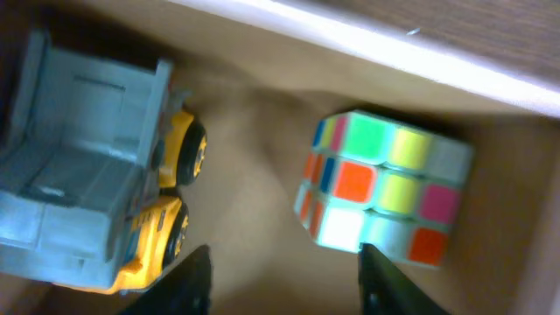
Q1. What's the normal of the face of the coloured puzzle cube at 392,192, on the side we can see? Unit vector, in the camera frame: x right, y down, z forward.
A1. (0.11, 0.06, -0.99)

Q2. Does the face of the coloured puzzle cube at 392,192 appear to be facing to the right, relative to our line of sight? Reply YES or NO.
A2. YES

